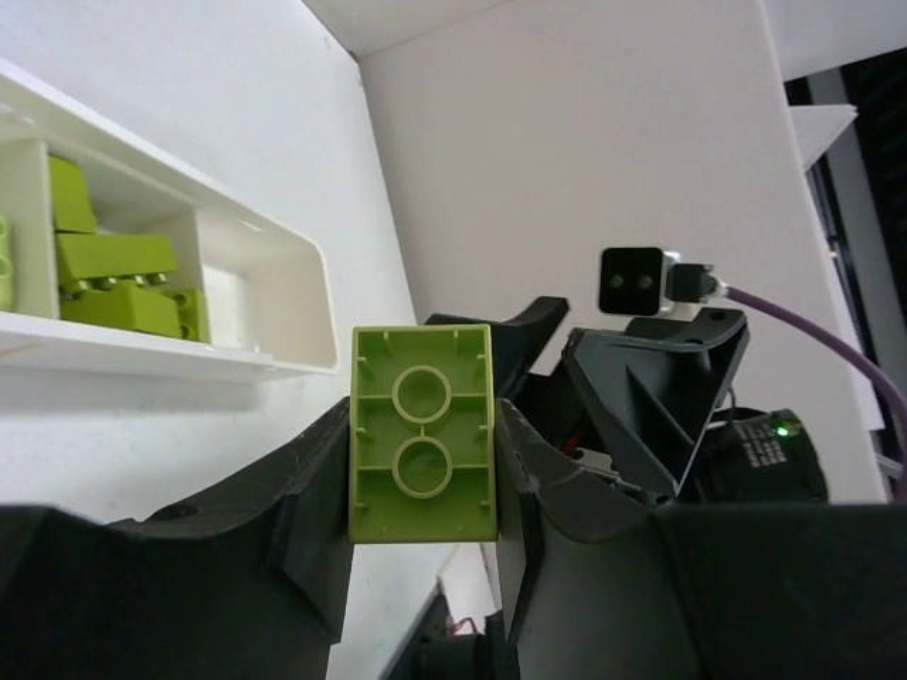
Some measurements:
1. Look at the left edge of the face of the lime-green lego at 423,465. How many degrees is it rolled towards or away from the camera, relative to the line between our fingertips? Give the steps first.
Normal (right, down, forward): x=-0.03, y=-0.41, z=-0.91
Line between the fingertips: x=1.00, y=-0.01, z=-0.01
Result: 1° away from the camera.
